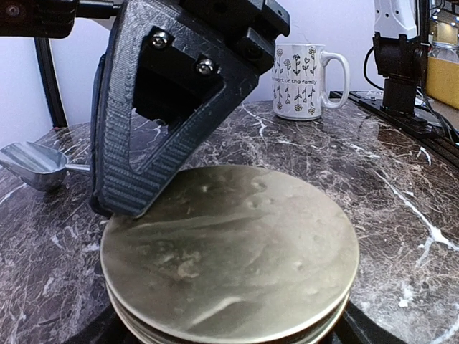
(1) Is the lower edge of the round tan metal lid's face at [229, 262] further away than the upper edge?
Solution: no
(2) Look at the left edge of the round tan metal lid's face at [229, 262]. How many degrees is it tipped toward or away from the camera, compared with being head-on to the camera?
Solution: away by 3 degrees
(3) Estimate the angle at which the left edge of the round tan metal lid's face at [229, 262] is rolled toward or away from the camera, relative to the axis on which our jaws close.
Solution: away by 1 degree
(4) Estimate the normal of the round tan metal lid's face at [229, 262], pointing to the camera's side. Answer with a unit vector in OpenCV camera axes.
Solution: (-0.04, -0.87, -0.50)
